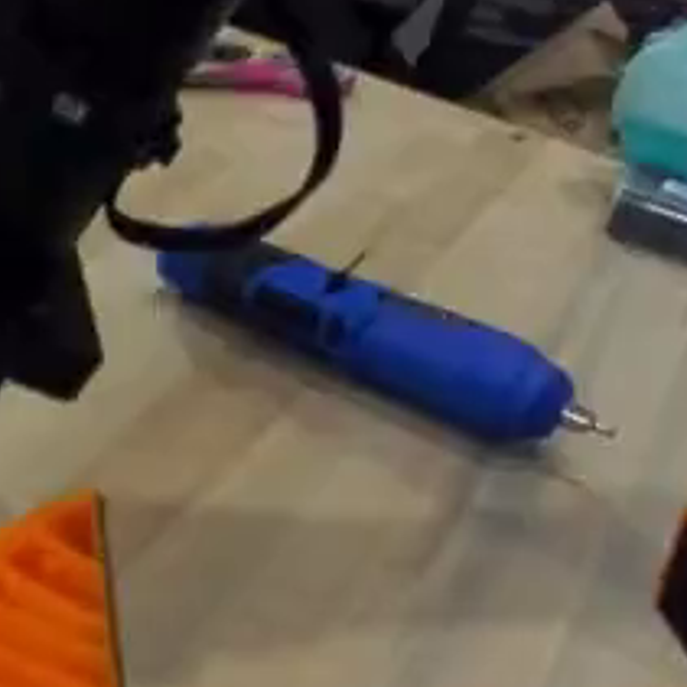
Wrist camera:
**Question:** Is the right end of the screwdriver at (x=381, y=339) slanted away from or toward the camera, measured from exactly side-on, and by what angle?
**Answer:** 15° toward the camera

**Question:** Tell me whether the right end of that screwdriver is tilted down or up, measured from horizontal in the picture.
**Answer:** down

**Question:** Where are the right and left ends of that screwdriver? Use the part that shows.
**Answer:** (x=611, y=438) and (x=164, y=246)

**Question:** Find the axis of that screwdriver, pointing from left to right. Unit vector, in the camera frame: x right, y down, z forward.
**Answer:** [0.88, 0.40, -0.28]

